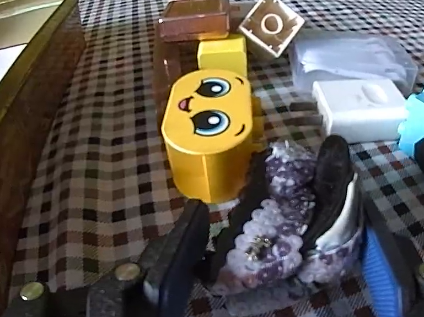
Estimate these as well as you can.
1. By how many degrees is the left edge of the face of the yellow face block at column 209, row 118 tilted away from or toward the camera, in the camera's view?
Away by 4°.
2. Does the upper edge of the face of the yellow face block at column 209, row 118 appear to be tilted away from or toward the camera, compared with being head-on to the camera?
Away.
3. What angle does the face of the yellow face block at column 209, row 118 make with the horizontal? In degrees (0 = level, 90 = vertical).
1°.
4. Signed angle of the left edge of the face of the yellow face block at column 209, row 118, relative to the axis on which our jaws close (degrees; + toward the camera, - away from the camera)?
4
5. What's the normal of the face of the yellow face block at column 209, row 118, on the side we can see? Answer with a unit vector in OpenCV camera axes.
(-0.05, -0.69, -0.72)
